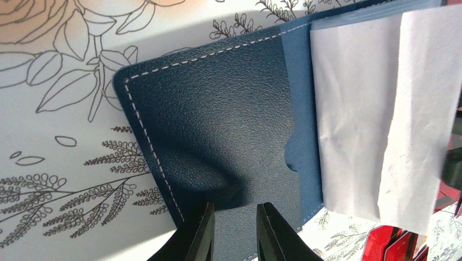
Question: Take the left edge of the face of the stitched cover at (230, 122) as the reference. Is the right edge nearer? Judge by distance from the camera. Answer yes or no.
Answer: no

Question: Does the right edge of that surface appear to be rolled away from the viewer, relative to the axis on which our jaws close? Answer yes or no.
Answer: yes

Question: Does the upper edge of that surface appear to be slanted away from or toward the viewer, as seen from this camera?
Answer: toward

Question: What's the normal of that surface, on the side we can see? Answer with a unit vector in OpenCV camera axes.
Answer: (0.47, 0.27, -0.84)

